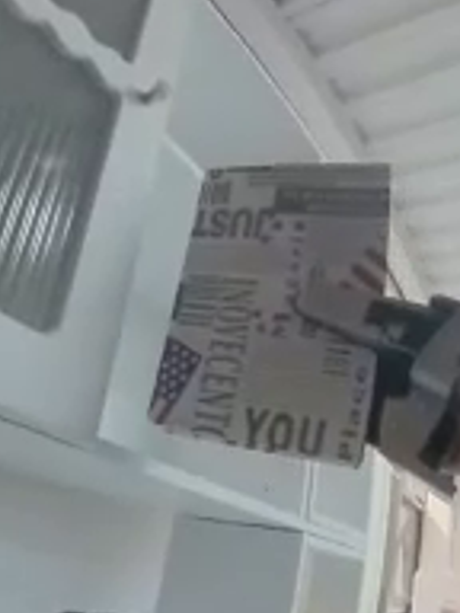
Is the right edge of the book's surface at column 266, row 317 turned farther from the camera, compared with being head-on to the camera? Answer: No
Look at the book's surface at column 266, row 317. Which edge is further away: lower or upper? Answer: The upper edge
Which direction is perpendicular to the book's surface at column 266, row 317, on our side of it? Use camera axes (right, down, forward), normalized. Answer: x=-0.22, y=-0.42, z=-0.88
